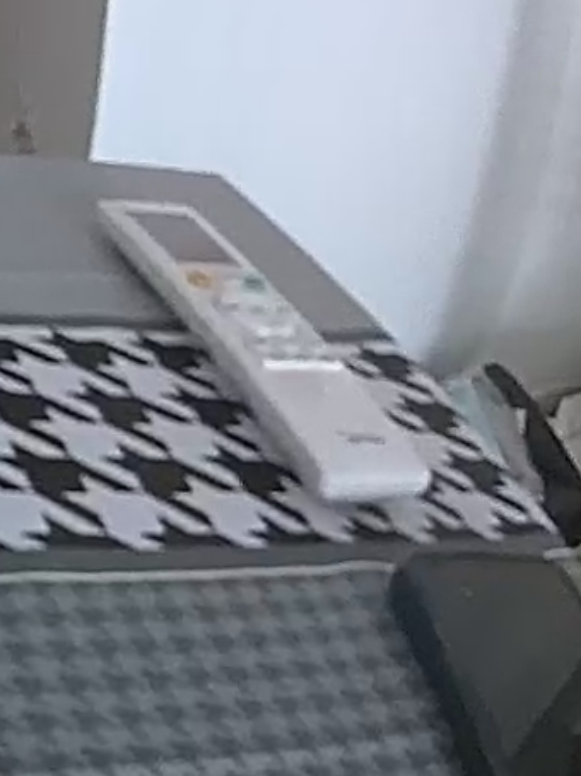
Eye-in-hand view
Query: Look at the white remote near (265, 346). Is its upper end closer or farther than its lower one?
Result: Farther
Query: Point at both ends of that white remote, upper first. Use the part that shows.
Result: (114, 189) and (401, 514)
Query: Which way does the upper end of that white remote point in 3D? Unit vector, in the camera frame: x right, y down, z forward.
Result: (-0.52, -0.55, 0.65)
